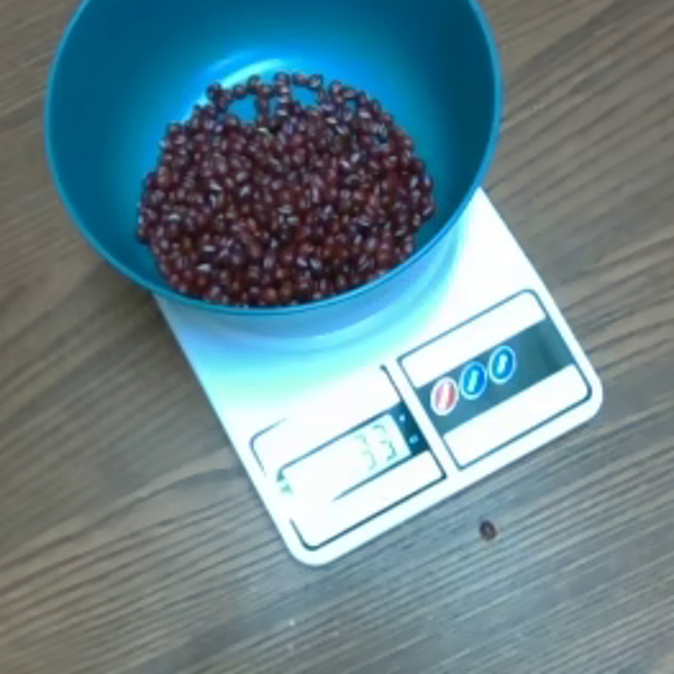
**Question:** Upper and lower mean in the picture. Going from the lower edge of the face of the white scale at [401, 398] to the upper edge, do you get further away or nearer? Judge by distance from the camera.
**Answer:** Further away

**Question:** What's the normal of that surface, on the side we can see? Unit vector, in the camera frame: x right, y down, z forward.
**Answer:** (0.01, -0.23, -0.97)

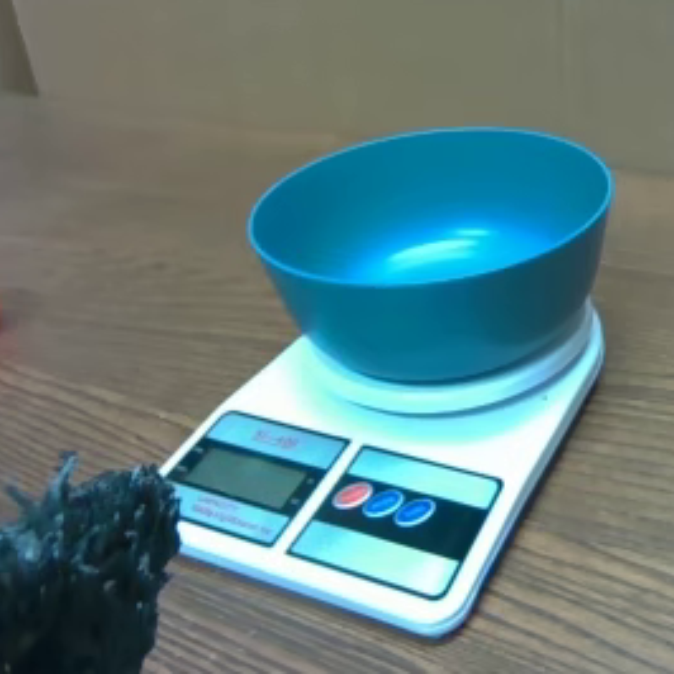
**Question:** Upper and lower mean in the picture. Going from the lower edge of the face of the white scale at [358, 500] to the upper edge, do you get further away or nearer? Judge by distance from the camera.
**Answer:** Further away

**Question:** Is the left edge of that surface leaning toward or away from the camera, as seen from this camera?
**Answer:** Away

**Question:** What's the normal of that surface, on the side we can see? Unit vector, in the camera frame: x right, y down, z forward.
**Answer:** (-0.24, -0.76, -0.60)

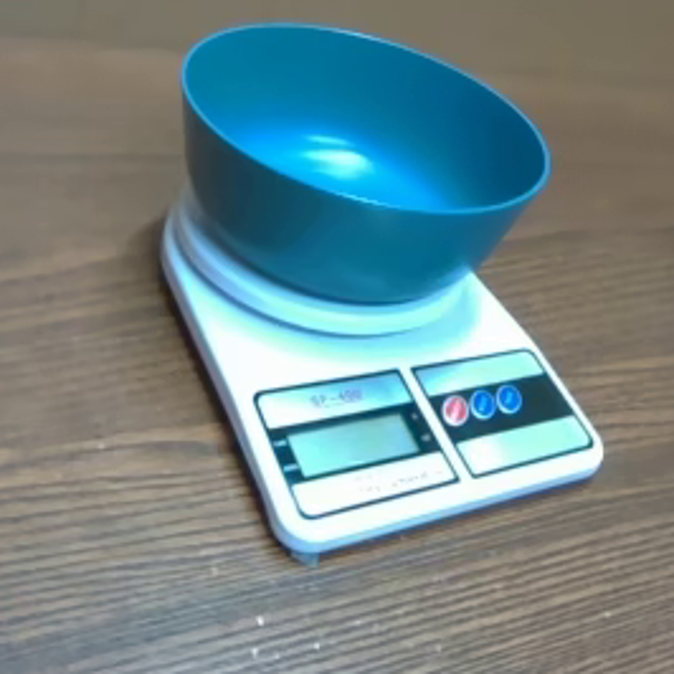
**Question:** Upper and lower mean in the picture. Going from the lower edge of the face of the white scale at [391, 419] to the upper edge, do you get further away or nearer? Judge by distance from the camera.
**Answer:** Further away

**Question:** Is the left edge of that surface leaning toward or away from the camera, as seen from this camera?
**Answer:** Toward

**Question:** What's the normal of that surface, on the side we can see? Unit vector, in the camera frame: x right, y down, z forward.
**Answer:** (0.29, -0.66, -0.70)

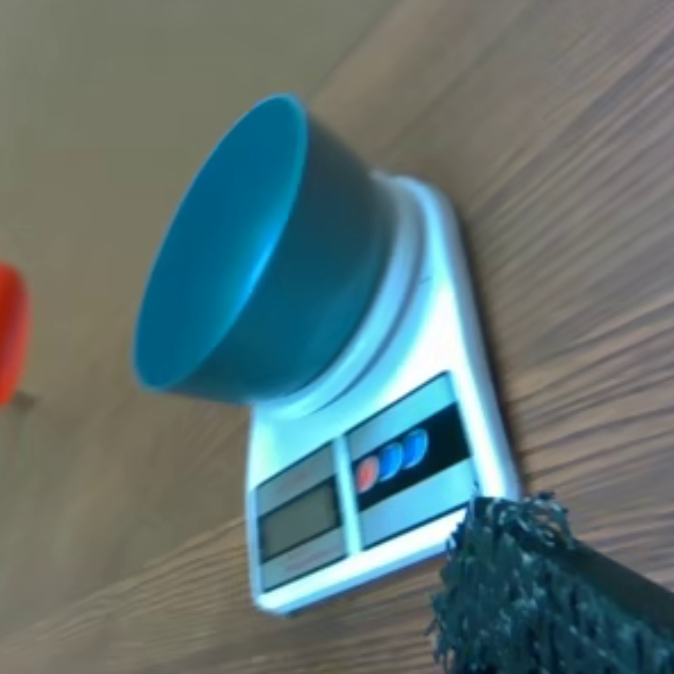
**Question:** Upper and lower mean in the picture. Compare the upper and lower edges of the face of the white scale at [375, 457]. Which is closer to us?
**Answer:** Lower

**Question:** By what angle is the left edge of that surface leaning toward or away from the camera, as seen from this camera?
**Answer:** 49 degrees away

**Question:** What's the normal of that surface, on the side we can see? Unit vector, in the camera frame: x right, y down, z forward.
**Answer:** (-0.77, -0.31, -0.57)

